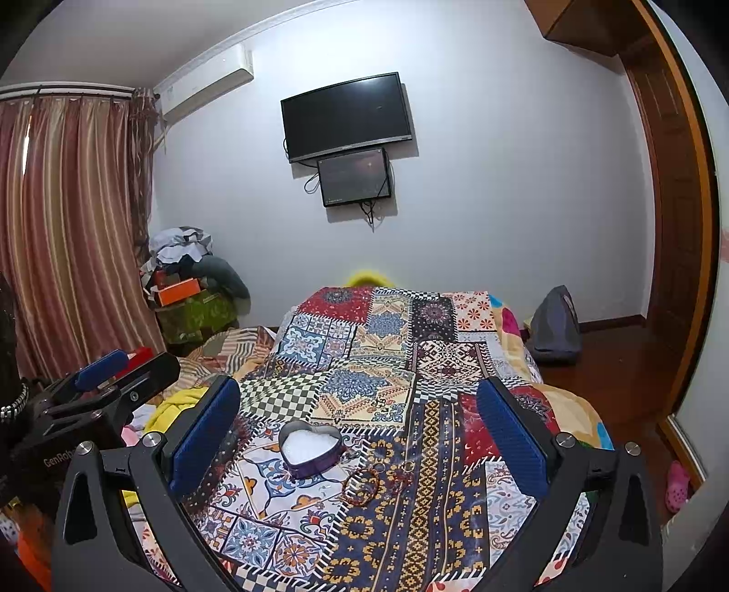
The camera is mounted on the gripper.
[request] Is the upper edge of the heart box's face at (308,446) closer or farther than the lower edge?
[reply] Farther
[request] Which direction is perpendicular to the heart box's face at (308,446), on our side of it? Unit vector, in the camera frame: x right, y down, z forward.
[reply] [-0.06, -0.97, -0.23]
